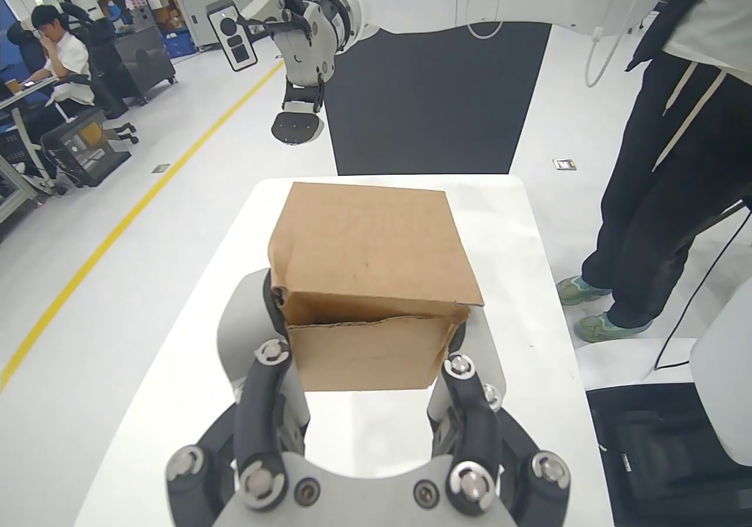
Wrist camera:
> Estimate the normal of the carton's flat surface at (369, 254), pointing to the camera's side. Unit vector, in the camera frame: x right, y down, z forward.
x=0.08, y=-0.73, z=-0.68
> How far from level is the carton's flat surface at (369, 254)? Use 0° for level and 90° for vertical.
11°
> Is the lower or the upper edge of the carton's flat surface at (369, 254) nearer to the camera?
Lower
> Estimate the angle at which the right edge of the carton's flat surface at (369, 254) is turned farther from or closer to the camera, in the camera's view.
5° farther
